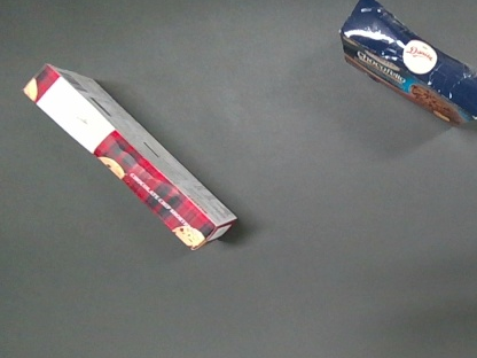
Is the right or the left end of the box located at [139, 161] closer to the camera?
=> the right end
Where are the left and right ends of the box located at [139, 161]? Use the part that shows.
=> [42, 67] and [217, 238]
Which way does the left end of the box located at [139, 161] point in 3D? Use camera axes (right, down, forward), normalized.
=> (-0.68, -0.70, 0.22)
